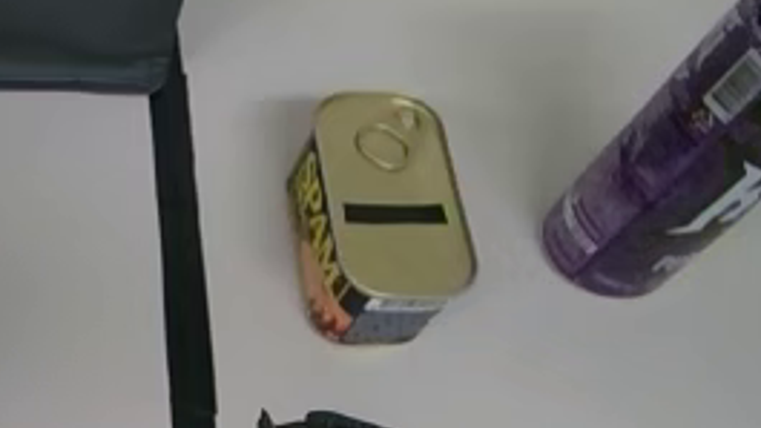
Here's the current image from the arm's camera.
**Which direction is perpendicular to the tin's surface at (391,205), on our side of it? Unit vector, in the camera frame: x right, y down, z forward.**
x=0.28, y=-0.56, z=-0.78

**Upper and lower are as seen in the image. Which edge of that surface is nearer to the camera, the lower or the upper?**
lower

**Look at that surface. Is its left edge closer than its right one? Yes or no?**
yes

